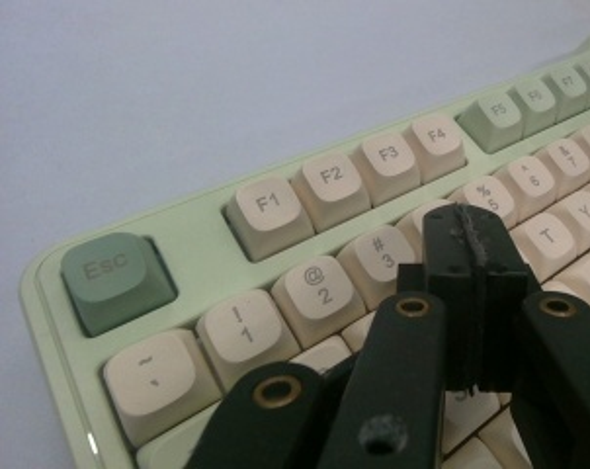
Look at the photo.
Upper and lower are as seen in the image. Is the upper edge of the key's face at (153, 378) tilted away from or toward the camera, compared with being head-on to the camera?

Away from the camera.

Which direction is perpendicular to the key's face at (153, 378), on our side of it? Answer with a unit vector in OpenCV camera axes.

(-0.04, -0.48, -0.88)

